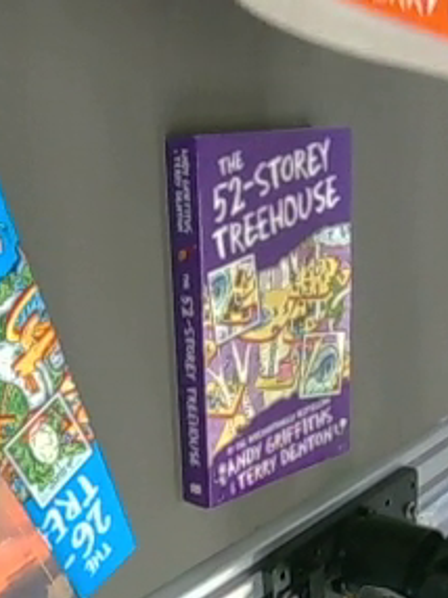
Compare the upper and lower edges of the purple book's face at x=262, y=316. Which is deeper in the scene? lower
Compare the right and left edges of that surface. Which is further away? right
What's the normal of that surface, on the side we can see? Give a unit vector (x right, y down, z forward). x=0.75, y=0.07, z=-0.65
